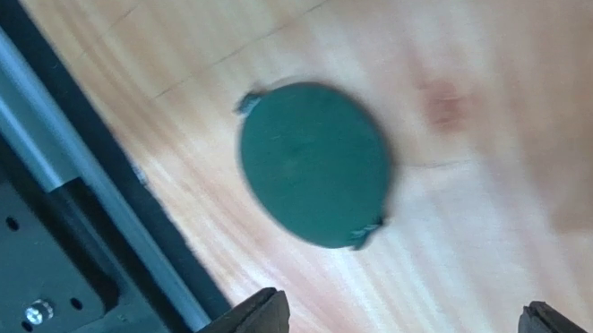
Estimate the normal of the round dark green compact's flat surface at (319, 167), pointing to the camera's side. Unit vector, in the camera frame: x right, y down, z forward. x=-0.46, y=0.35, z=-0.82
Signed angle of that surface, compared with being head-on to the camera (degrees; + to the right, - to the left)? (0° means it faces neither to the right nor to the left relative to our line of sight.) -27
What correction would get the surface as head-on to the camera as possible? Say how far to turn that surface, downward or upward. Turn it 23 degrees upward.
